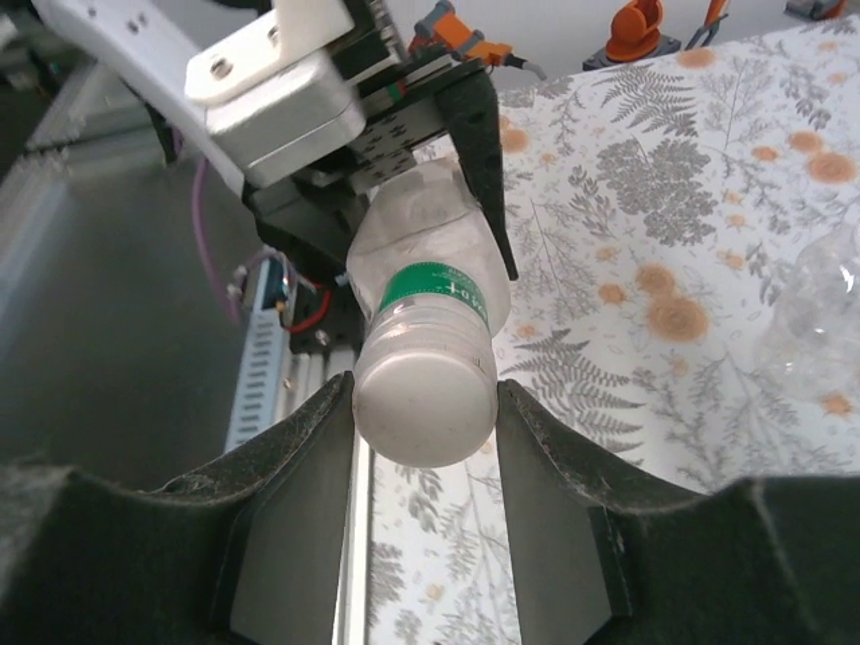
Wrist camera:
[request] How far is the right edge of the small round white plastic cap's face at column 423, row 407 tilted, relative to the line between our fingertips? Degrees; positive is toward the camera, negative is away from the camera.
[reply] 0
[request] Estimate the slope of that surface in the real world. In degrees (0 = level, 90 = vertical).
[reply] 63°.
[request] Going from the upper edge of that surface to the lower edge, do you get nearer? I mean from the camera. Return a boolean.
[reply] False
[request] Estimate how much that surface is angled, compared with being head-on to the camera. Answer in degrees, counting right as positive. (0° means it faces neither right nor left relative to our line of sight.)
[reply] -1
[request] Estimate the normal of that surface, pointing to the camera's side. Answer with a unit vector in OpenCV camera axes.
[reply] x=0.00, y=0.48, z=-0.88
